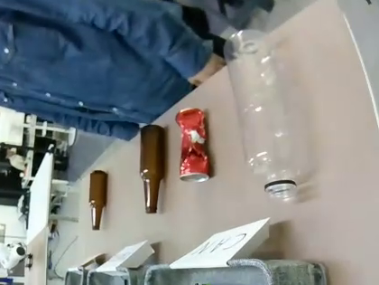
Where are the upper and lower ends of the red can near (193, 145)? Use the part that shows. (191, 109) and (195, 181)
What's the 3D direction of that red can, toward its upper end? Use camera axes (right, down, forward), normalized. [-0.03, -0.88, 0.47]
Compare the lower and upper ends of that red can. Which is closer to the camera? The lower end.
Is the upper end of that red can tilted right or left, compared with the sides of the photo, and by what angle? 3 degrees left.
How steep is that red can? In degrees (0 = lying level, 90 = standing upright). 3 degrees.
